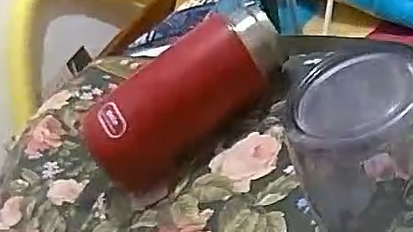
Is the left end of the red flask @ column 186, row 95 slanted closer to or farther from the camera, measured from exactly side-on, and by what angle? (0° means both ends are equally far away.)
0°
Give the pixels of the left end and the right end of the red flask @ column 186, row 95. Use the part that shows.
column 105, row 171 and column 272, row 25
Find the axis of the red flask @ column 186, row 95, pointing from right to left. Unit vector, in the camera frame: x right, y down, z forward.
(-0.76, 0.65, 0.00)
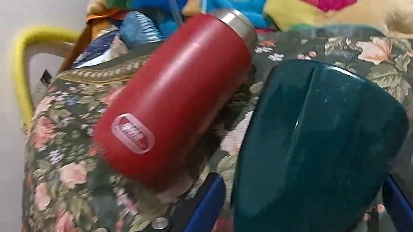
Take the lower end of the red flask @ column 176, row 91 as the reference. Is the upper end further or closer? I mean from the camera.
further
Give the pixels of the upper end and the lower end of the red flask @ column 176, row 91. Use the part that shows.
column 244, row 16 and column 121, row 175
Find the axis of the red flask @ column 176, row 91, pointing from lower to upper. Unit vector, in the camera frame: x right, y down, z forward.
(0.57, -0.78, 0.26)
